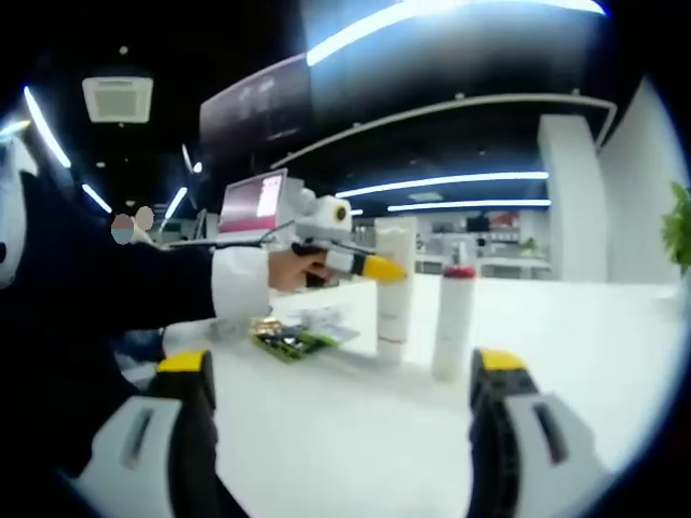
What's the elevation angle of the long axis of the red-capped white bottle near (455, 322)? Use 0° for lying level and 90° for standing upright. 88°
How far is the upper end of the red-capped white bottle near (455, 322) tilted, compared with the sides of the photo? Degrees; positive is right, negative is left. 6
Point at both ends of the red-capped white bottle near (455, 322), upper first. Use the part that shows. (458, 264) and (446, 380)
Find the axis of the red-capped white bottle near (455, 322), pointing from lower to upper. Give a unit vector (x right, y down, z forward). (-0.02, -1.00, -0.05)
